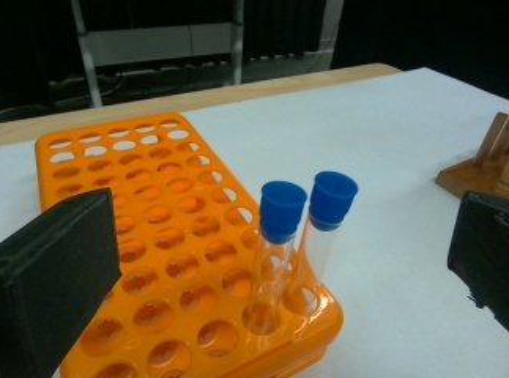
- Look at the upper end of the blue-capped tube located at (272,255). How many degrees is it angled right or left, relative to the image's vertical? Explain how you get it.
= Ends: upper (286,182); lower (256,333)
Result: right by 11°
